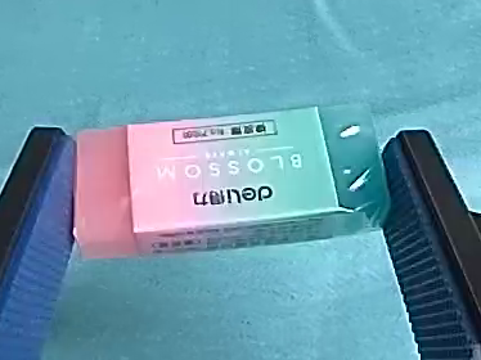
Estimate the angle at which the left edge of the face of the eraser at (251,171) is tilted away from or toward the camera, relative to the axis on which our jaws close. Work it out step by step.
Normal (right, down, forward): (0.01, -0.44, -0.90)
Line between the fingertips: (1.00, 0.00, 0.02)
Result: 1 degree away.
